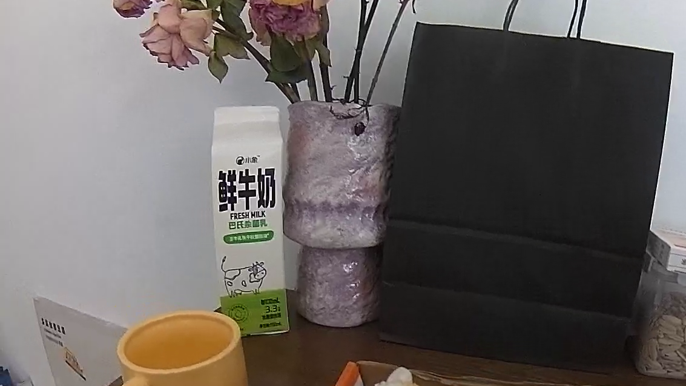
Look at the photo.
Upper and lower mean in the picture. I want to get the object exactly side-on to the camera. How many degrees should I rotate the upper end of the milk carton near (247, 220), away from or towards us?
Turn it 10 degrees away from us
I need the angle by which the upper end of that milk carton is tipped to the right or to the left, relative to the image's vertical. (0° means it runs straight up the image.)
2 degrees to the left
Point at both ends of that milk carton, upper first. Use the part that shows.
(247, 106) and (257, 335)
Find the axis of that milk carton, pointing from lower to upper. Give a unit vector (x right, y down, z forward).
[0.00, -0.99, -0.12]
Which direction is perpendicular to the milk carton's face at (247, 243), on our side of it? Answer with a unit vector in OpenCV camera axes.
[0.24, 0.14, -0.96]
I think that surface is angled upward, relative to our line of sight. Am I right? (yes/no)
No
